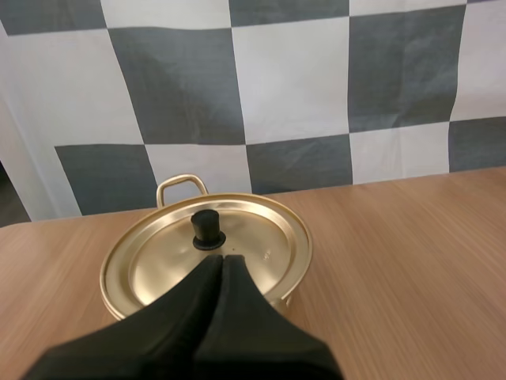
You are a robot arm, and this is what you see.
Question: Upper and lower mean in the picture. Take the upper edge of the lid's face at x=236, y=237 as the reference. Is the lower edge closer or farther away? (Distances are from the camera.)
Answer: closer

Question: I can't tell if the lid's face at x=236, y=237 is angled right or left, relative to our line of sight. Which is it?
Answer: left

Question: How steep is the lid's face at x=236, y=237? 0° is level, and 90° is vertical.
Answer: 3°

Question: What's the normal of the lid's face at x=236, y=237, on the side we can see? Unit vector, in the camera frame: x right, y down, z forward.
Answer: (-0.14, -0.87, -0.48)

